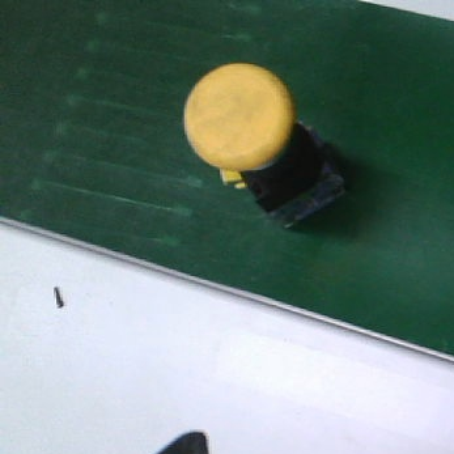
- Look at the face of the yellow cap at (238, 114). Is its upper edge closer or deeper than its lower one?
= deeper
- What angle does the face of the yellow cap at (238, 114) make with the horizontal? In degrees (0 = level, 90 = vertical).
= 4 degrees
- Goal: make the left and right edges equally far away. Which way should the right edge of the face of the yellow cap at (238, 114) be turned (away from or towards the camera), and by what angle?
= turn it away from the camera by 21 degrees
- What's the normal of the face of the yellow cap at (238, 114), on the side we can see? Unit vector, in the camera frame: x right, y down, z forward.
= [-0.36, -0.20, -0.91]
